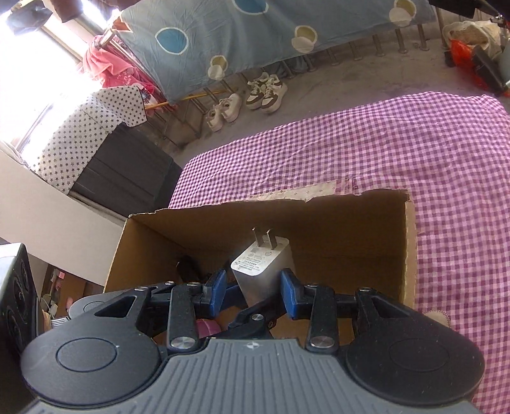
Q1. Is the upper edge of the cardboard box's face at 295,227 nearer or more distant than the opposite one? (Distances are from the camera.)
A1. nearer

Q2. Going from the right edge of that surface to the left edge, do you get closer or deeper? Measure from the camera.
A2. deeper

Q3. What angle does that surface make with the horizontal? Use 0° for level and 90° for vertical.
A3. 86°

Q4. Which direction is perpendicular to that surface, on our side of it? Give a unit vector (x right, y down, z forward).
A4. x=-0.24, y=0.86, z=-0.44

